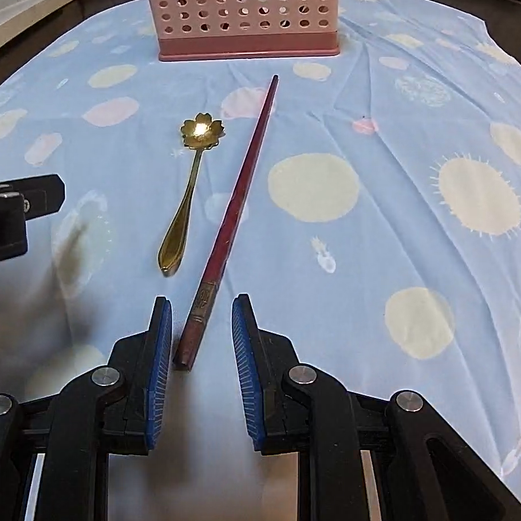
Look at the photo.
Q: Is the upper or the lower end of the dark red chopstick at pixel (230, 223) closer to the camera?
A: Lower.
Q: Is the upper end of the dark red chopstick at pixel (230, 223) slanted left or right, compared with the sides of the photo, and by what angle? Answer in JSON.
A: {"direction": "right", "degrees": 18}
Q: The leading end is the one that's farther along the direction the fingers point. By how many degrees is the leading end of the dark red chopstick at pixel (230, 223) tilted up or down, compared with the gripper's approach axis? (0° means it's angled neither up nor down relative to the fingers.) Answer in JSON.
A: {"direction": "up", "degrees": 35}
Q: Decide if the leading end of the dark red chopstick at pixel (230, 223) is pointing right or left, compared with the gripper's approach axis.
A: Right.
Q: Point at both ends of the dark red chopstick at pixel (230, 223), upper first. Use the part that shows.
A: (276, 75) and (179, 369)
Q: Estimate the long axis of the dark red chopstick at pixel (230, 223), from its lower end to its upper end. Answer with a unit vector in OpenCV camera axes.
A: (0.20, -0.80, 0.57)
